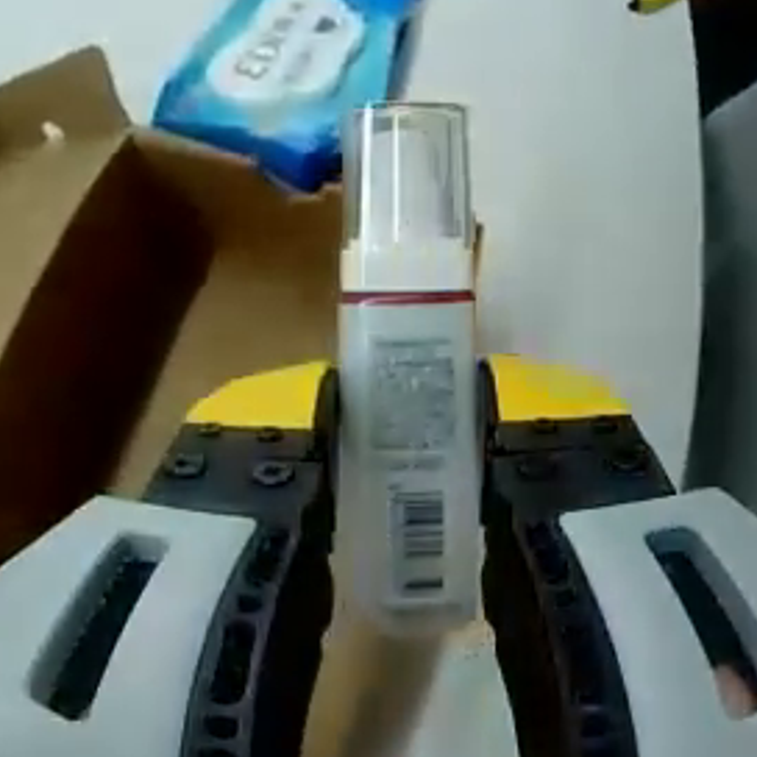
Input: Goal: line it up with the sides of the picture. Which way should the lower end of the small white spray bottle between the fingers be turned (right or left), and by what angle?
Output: turn it left by 1 degree
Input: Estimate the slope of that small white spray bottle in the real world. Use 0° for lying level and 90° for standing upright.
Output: 19 degrees
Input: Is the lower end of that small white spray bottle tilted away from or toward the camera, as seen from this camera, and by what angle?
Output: away from the camera by 6 degrees
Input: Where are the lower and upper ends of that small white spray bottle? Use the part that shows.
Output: [412, 633] and [405, 104]
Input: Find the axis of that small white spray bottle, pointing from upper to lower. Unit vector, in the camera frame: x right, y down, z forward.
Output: x=0.01, y=1.00, z=0.09
